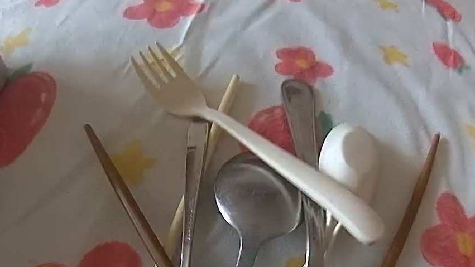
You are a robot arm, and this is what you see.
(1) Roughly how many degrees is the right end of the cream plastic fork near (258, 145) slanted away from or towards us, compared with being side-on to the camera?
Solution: Towards us by 35°.
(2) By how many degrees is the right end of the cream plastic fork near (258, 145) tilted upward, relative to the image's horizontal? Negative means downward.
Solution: -35
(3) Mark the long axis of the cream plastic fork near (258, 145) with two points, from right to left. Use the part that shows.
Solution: (381, 237) and (128, 62)
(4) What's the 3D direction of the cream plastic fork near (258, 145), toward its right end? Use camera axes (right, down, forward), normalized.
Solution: (0.70, 0.47, -0.53)
